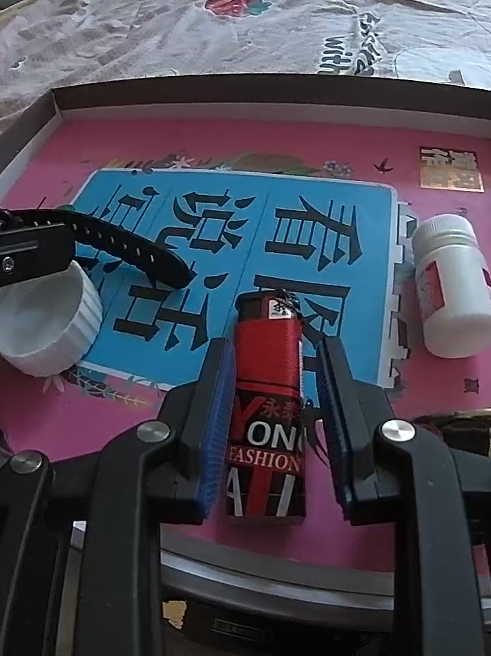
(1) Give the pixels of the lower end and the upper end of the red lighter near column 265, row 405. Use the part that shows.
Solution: column 264, row 520 and column 267, row 289
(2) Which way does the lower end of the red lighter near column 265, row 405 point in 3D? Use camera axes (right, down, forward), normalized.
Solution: x=-0.05, y=0.87, z=-0.49
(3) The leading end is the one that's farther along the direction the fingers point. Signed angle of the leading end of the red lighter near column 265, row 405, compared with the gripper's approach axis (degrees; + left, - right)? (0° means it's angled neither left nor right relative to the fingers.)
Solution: 0
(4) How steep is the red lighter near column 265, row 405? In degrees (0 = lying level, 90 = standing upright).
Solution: 2°.
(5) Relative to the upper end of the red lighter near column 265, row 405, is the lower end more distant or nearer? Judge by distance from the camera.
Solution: Nearer.
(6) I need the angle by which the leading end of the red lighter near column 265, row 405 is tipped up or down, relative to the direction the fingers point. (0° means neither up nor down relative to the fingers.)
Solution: 34° up.
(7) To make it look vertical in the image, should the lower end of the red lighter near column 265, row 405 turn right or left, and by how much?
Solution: Turn it 1° right.
